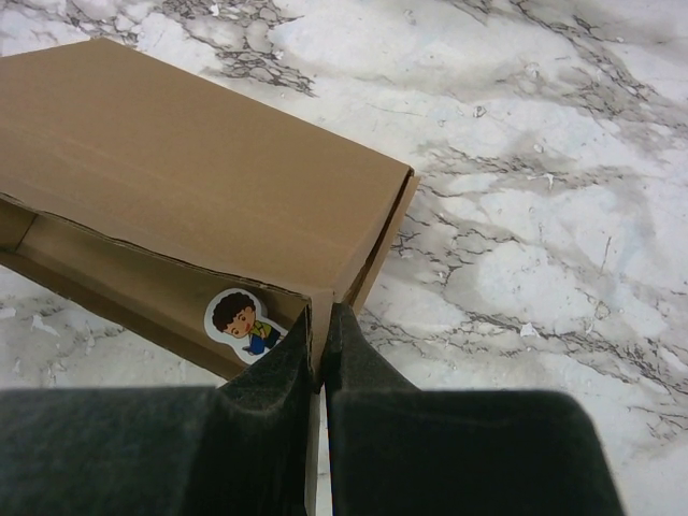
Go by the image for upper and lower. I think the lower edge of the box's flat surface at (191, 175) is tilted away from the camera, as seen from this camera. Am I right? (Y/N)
N
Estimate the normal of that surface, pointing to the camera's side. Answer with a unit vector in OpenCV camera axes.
[0.23, -0.71, -0.66]
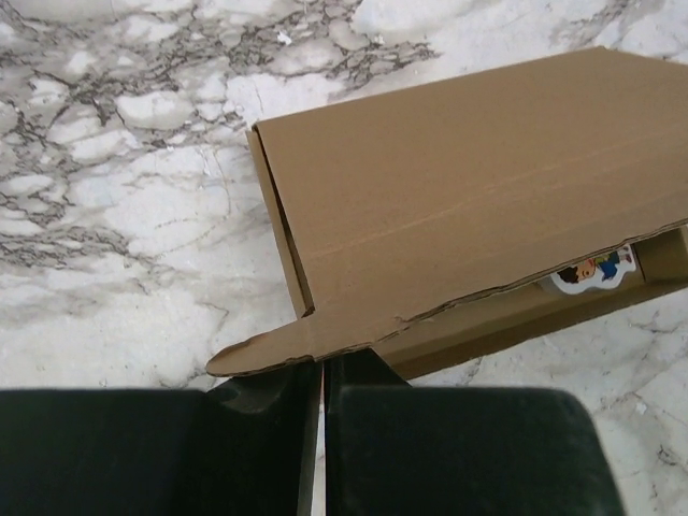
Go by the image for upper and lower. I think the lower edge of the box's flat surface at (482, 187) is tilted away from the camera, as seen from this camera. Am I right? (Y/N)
N
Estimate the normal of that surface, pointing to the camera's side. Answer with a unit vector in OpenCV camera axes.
[-0.14, -0.71, -0.68]
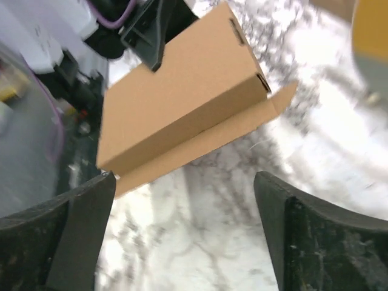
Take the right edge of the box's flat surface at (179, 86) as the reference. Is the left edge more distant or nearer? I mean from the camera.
More distant.
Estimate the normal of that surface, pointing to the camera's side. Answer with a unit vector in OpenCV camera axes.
[-0.52, -0.40, -0.75]
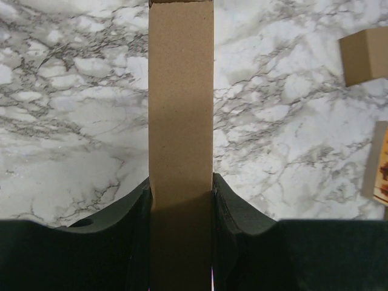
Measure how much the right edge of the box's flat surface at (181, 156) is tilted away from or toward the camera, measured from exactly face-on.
Toward the camera by 6°.
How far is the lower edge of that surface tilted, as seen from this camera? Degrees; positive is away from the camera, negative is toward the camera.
10
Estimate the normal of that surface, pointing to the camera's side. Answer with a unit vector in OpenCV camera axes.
[-0.04, 0.13, -0.99]
